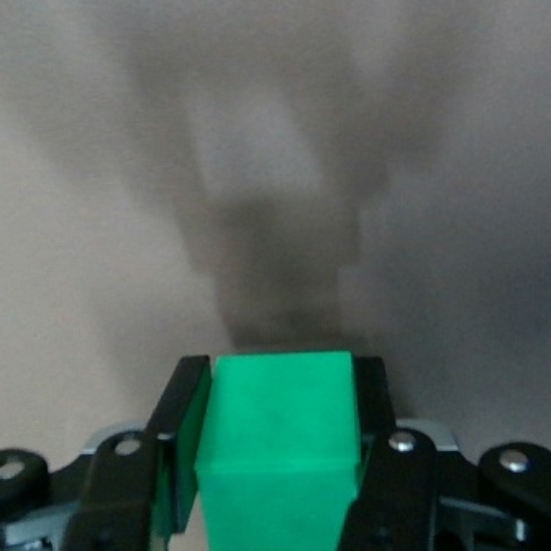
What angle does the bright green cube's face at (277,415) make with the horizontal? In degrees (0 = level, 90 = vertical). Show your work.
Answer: Normal (right, down, forward): [-0.10, -0.81, -0.58]
Up: [0.01, 0.49, -0.87]
Result: 84°
